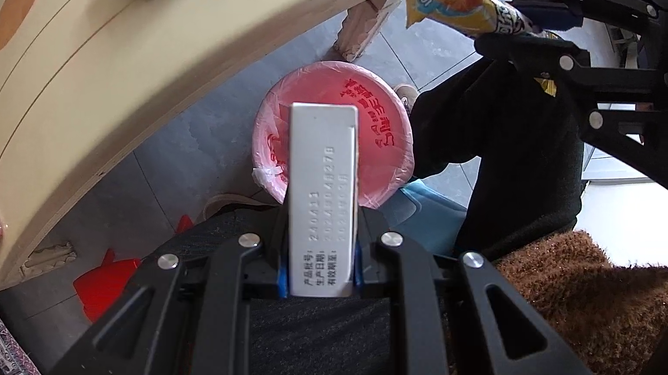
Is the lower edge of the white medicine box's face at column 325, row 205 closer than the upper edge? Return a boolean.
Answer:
False
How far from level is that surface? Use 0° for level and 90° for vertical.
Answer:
8 degrees.
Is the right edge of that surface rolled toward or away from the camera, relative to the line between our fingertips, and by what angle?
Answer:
1 degree toward.
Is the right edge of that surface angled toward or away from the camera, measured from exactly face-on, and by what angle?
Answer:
0 degrees.
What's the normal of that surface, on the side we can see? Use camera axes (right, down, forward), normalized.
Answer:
x=0.04, y=0.12, z=-0.99
